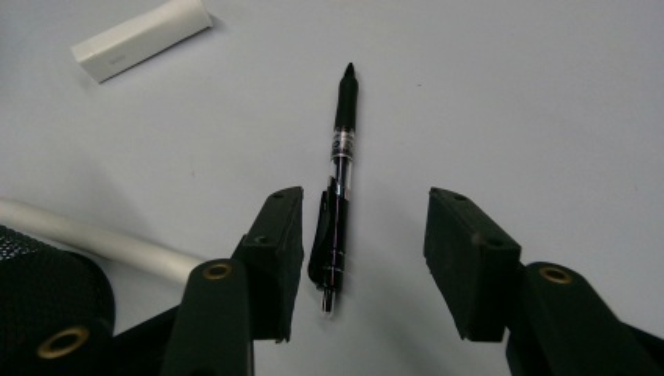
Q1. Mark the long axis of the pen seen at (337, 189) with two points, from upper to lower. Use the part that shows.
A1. (352, 63) and (321, 315)

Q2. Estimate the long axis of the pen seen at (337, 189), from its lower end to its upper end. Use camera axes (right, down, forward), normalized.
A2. (0.12, -0.89, 0.45)

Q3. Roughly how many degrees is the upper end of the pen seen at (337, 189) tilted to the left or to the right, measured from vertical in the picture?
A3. to the right by 7 deg

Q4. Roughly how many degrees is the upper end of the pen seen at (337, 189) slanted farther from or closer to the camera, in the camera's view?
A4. farther from the camera by 30 deg

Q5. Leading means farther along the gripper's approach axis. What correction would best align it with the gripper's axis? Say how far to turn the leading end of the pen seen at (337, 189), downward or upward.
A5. turn it downward by 45 deg

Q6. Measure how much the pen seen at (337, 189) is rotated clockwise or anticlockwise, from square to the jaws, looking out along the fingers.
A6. clockwise by 9 deg

